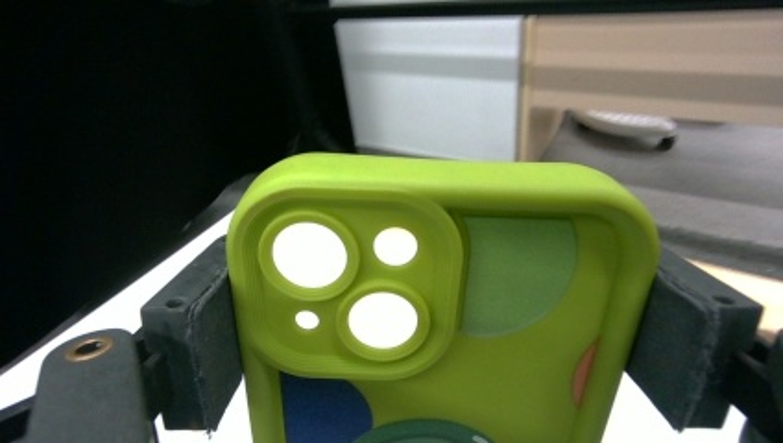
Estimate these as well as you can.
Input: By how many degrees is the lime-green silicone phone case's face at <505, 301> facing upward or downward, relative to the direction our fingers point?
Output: Downward by 3 deg
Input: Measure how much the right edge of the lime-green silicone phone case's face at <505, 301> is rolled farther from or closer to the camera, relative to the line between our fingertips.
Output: Farther from the camera by 1 deg
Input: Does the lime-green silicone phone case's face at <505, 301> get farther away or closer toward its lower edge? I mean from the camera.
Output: Farther away
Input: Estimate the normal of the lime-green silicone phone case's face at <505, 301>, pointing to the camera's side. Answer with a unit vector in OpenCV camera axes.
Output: (0.02, 0.35, -0.94)
